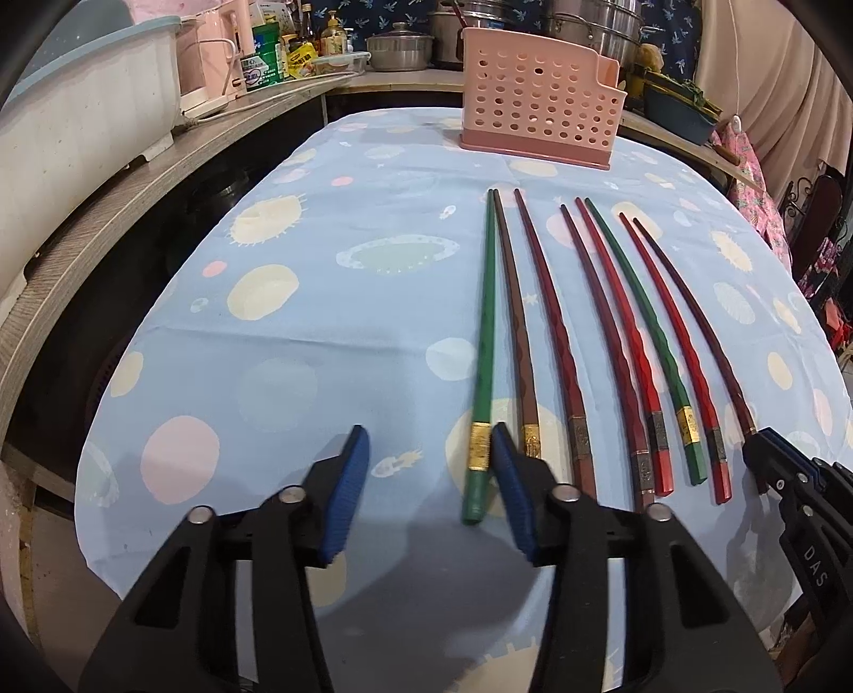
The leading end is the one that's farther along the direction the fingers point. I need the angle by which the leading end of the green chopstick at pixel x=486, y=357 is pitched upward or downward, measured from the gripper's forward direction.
38 degrees up
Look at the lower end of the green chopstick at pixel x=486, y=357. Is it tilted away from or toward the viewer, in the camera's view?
toward
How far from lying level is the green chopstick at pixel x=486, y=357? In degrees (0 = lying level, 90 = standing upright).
0 degrees
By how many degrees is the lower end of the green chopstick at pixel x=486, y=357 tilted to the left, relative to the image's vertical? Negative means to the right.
3
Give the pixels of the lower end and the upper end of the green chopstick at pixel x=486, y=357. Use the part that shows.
x=471, y=524 and x=490, y=189
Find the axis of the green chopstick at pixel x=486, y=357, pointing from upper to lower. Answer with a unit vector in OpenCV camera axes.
[-0.15, 0.80, -0.58]
